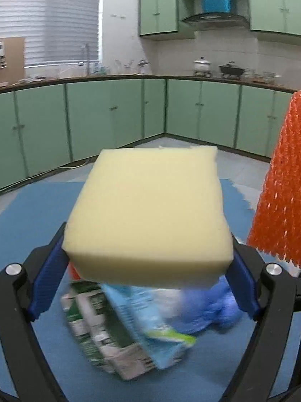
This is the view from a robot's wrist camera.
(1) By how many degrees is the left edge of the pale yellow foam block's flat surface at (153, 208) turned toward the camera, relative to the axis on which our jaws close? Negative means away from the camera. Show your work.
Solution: Normal (right, down, forward): (-0.04, -0.68, -0.73)
Line between the fingertips: (1.00, 0.00, 0.04)
Result: -4
